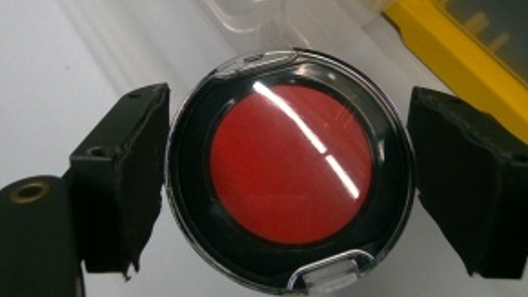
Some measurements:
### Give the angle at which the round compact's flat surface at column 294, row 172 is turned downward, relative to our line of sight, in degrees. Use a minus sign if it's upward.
-8

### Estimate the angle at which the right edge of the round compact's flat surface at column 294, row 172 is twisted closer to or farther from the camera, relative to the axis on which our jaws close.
2 degrees closer to the camera.

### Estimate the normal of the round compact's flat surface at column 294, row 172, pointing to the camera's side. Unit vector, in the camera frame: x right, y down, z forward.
(0.02, -0.19, -0.98)

